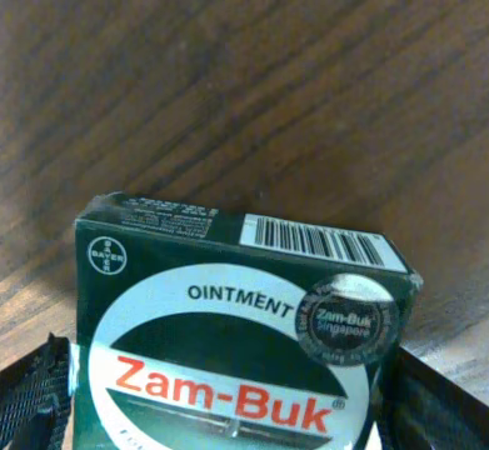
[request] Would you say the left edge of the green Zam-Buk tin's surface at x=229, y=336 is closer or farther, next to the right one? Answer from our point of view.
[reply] Farther.
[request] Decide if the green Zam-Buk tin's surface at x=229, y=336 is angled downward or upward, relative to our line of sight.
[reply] Down.
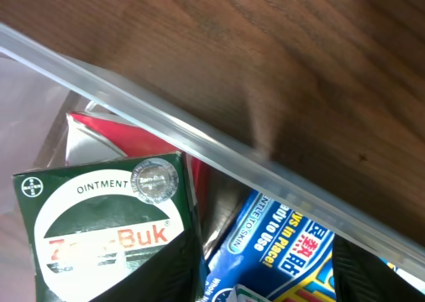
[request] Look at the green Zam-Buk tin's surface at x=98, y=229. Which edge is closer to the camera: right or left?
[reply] Right.
